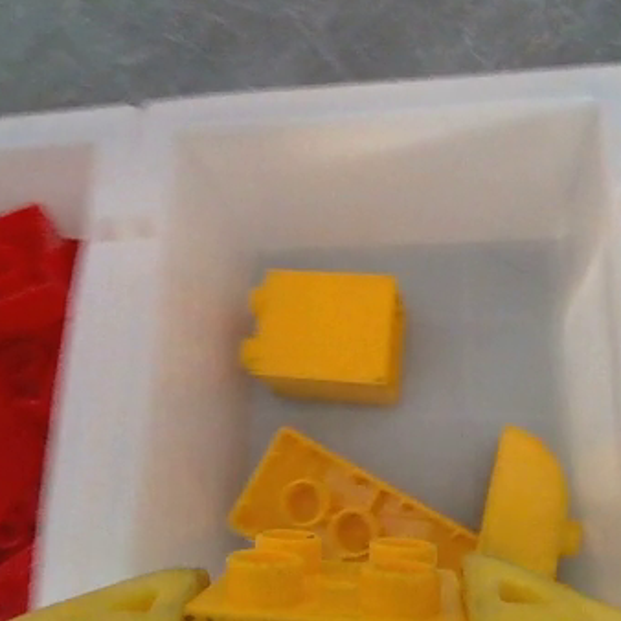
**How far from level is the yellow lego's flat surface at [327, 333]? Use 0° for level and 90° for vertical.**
1°

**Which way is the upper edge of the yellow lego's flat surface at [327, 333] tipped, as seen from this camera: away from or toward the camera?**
away

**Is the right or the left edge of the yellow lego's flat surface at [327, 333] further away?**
left

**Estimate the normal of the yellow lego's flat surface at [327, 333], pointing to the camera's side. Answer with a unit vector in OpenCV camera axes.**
(-0.21, -0.30, -0.93)

